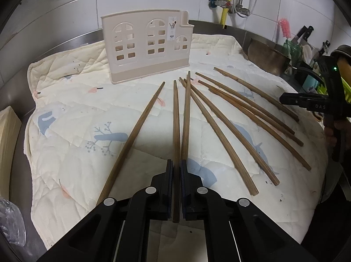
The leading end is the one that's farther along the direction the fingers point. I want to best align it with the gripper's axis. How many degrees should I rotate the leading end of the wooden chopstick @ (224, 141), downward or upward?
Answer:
Turn it down by 35°
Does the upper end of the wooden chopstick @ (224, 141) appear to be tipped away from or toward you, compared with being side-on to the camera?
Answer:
Away
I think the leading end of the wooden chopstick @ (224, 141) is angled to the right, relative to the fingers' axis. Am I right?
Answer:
No
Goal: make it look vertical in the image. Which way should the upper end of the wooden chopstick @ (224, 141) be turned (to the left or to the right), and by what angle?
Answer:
Turn it right by 32°
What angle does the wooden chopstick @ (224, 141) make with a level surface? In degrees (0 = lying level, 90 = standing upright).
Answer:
0°
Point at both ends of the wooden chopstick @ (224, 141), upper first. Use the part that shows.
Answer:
(189, 90) and (255, 195)
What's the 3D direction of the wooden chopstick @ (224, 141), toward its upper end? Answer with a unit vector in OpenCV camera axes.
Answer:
x=-0.33, y=-0.74, z=0.59
